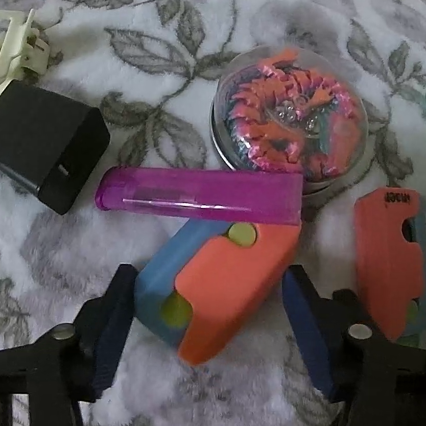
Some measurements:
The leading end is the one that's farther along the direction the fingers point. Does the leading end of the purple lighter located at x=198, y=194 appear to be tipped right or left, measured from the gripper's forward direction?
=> left
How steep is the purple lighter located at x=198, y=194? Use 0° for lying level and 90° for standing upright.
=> 18°
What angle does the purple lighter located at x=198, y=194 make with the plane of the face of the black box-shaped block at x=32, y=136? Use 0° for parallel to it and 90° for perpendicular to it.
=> 13°
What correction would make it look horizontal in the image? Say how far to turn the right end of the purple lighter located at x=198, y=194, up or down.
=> turn it up by 4°
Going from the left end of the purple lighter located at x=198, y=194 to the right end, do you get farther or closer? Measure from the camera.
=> closer
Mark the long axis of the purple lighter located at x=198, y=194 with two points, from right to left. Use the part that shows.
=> x=301, y=202 and x=95, y=186
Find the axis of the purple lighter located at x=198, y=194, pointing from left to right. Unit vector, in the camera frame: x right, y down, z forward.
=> [0.97, 0.09, -0.21]
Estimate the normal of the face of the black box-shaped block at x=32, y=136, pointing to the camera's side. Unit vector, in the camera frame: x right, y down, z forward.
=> [0.04, -0.26, -0.97]
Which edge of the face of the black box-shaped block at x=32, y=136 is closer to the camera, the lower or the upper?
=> the lower edge
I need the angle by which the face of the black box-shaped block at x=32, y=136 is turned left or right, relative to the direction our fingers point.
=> right by 1°
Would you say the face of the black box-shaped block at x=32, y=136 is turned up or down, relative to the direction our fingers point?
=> up
